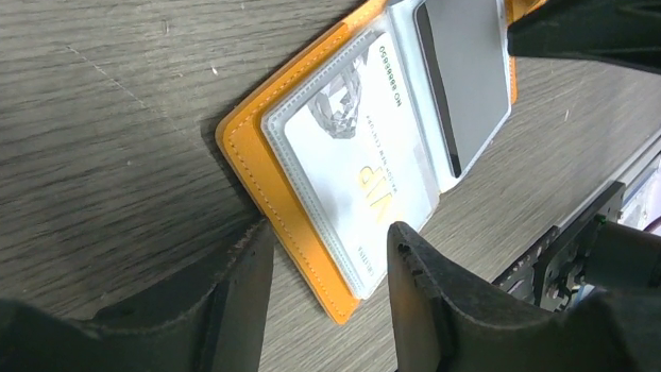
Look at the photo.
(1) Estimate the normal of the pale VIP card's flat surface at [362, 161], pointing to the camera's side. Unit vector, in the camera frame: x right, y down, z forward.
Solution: x=0.68, y=0.27, z=-0.68
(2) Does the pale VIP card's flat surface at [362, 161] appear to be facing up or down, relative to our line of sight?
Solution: Down.
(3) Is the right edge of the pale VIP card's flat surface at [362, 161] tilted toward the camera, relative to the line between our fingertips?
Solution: No.
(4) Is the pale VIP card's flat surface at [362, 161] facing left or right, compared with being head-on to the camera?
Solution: Right.
